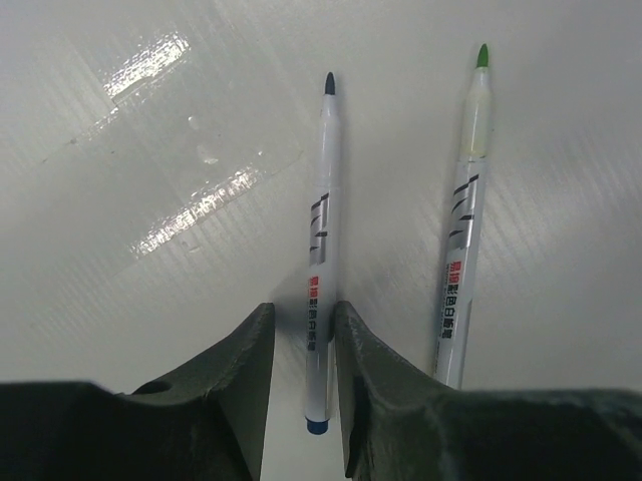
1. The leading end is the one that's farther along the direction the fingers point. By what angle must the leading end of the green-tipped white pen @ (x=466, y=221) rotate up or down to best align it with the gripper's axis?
turn it down by 56°
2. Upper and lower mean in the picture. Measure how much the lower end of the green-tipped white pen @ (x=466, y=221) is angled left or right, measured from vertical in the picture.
left by 6°
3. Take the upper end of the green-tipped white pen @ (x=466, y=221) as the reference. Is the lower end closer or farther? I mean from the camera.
farther
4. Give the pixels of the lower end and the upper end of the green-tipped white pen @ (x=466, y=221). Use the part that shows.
(x=447, y=386) and (x=485, y=44)
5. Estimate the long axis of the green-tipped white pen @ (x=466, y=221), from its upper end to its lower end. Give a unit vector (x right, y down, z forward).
x=-0.02, y=0.97, z=0.23
